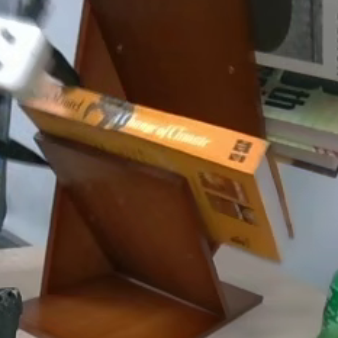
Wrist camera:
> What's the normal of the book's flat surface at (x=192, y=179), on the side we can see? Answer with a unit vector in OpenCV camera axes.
(-0.43, 0.80, -0.43)
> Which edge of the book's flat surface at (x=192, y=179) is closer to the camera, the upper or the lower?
upper
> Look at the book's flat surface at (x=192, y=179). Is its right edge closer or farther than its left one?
closer
